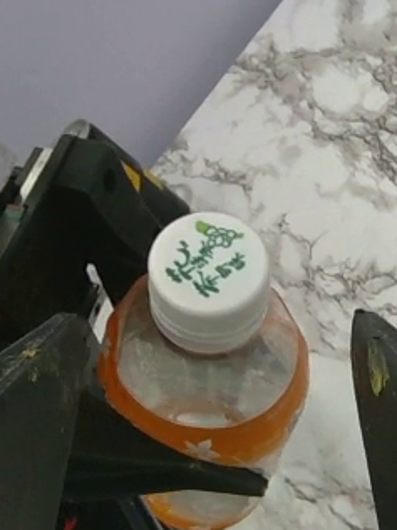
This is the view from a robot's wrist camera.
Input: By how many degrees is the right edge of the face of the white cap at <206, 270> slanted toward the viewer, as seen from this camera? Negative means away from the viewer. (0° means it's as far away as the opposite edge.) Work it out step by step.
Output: Normal (right, down, forward): (-0.04, -0.38, -0.92)
Result: 1
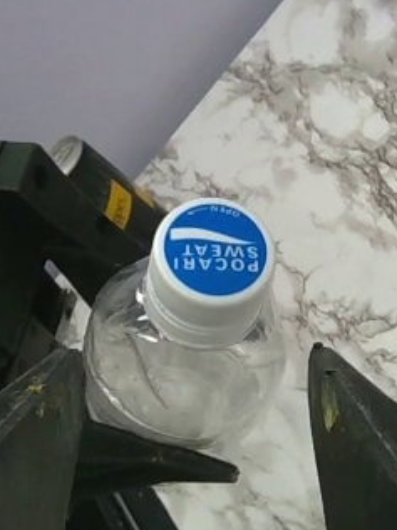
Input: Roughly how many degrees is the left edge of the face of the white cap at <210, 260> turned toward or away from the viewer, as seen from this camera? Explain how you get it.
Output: Normal (right, down, forward): (0.12, -0.42, -0.90)
Result: toward the viewer by 9 degrees
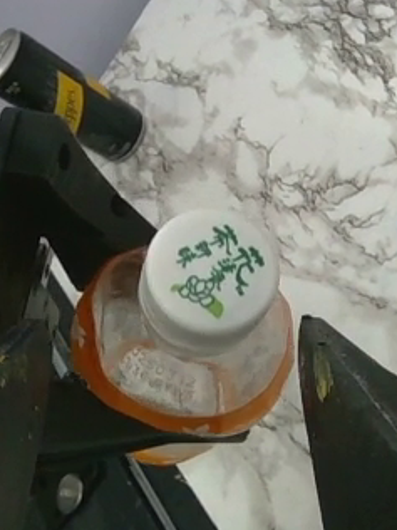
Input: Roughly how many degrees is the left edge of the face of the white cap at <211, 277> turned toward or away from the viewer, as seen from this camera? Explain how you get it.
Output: Normal (right, down, forward): (0.06, -0.29, -0.96)
Result: toward the viewer by 5 degrees
